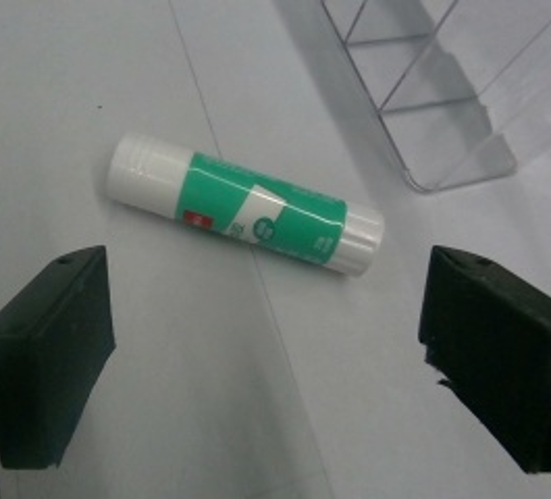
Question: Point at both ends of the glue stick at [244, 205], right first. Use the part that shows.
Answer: [378, 248] and [111, 163]

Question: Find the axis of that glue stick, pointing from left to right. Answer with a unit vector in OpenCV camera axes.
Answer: [0.95, 0.30, 0.12]

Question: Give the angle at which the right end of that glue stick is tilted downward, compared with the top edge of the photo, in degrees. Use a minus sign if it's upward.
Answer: 18

